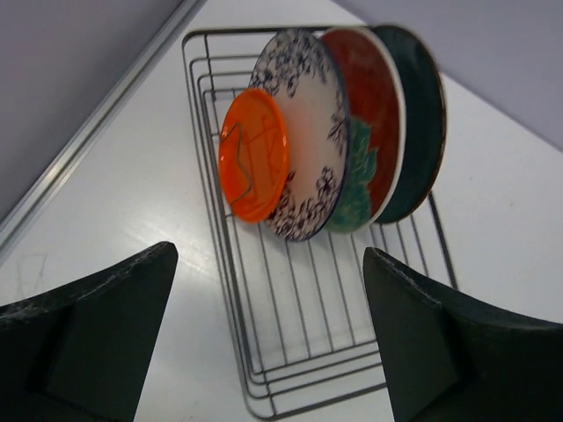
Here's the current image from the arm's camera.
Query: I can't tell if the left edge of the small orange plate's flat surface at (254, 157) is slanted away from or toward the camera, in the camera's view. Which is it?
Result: Away.
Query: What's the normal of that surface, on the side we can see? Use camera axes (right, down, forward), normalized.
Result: x=-0.81, y=0.06, z=-0.59
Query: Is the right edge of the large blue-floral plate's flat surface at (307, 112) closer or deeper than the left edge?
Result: Closer.
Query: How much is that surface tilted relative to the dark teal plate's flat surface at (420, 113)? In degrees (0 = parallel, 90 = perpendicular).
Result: 4 deg.
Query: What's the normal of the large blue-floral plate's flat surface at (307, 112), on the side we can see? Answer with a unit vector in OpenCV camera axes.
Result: x=-0.87, y=0.17, z=-0.46
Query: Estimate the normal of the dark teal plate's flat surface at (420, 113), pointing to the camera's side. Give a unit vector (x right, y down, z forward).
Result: x=-0.87, y=0.10, z=-0.49
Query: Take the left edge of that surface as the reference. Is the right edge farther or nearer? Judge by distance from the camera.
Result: Nearer.
